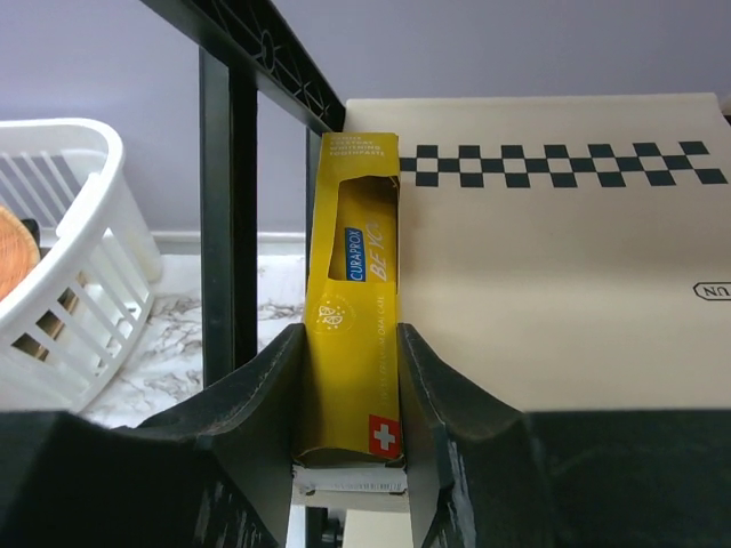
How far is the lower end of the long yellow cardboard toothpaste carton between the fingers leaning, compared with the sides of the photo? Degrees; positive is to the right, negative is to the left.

-2

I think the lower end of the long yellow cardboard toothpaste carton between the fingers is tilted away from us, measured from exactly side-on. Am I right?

no

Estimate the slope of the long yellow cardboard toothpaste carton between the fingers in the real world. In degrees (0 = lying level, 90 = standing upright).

1 deg

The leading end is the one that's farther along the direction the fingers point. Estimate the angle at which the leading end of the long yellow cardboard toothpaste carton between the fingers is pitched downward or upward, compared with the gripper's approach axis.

0 deg

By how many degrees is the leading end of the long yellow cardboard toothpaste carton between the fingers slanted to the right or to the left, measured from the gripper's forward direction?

to the right by 1 deg

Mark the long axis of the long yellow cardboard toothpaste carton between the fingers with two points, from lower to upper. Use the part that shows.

(349, 480) and (360, 132)

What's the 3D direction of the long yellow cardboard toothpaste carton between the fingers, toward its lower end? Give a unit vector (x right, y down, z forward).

(-0.01, 0.76, -0.65)

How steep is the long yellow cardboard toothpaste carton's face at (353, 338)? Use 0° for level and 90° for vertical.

12 deg

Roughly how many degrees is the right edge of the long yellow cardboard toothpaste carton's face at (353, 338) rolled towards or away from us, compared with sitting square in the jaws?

away from us by 9 deg

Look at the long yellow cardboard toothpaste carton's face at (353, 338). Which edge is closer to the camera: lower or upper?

the lower edge

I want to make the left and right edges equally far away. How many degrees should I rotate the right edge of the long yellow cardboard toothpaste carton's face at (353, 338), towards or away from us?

turn it towards us by 8 deg

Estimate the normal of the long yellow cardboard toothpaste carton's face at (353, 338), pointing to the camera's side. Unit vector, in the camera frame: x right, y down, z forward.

(0.14, -0.65, -0.75)

